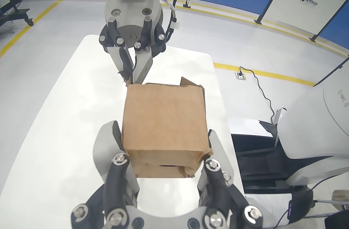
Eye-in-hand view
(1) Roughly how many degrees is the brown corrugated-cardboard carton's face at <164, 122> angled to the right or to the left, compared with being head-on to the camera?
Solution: 0°
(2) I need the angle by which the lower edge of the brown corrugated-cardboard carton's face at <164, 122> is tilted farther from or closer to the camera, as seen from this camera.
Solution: 35° closer
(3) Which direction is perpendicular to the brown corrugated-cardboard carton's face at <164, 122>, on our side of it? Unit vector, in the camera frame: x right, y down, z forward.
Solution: x=0.06, y=-0.62, z=-0.78
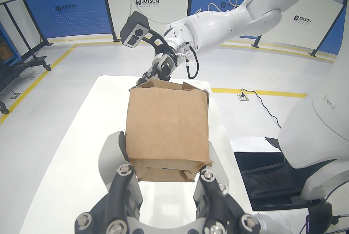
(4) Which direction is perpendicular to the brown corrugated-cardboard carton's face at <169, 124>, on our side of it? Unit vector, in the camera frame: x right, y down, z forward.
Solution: x=0.06, y=-0.44, z=-0.90
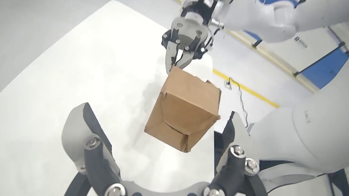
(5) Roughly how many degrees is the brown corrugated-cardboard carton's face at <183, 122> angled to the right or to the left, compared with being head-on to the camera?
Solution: 15° left
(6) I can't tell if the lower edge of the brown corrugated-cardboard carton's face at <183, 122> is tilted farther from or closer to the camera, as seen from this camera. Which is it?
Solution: farther
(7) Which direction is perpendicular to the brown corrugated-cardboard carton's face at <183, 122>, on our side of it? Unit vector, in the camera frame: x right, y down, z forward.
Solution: x=-0.23, y=0.54, z=-0.81
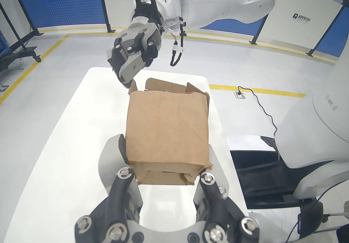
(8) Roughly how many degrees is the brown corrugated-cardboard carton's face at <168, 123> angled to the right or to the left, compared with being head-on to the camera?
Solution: 3° right
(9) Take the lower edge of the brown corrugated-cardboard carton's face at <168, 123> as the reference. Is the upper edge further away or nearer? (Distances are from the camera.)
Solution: further away
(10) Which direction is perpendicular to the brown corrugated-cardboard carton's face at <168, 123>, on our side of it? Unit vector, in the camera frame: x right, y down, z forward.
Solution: x=0.08, y=-0.55, z=-0.83
